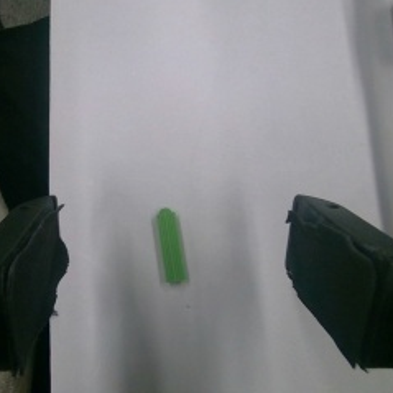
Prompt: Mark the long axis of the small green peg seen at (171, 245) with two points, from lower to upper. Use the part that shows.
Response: (178, 283) and (164, 209)

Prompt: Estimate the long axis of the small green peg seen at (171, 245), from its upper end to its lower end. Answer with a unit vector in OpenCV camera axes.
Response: [0.19, 0.98, -0.10]

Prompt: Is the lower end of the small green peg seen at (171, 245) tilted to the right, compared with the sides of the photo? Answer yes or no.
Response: yes

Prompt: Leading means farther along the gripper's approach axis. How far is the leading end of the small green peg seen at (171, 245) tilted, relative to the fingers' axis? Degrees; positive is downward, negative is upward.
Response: -65

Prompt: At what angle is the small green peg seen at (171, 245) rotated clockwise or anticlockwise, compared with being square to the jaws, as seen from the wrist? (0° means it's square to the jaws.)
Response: anticlockwise by 11°

